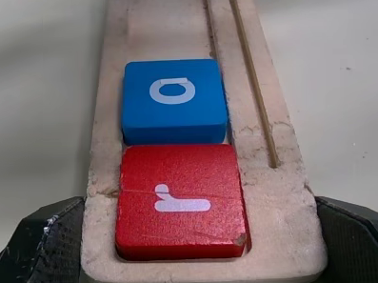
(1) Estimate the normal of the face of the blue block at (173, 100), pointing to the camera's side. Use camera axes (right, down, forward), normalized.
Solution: (0.01, -0.66, -0.75)
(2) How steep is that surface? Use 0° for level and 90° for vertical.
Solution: 2°
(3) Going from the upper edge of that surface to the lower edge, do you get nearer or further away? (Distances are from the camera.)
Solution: Nearer
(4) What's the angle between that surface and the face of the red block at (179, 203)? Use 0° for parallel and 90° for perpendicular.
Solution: 4°
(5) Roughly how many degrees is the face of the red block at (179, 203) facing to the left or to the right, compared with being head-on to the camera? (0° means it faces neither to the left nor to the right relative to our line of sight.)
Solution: To the right by 1°
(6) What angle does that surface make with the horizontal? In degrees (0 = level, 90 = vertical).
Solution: 3°
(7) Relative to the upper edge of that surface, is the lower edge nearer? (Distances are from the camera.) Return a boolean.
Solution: True
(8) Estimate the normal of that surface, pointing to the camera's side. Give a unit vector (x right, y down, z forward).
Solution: (0.03, -0.70, -0.71)
